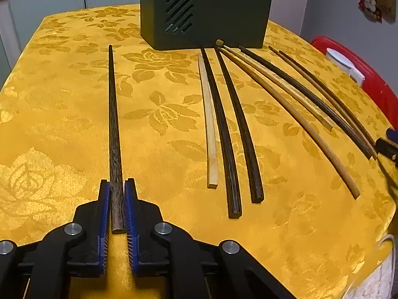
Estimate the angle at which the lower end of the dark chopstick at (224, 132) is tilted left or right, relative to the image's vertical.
11 degrees right
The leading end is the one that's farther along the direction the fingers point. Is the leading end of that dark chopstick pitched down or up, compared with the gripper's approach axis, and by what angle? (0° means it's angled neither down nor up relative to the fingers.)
30 degrees up
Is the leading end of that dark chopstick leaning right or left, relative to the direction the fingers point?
right
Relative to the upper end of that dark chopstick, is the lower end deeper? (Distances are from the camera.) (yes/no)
no
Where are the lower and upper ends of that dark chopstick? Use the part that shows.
(234, 218) and (202, 48)
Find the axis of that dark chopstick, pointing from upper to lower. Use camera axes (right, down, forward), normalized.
[0.05, 0.74, -0.67]
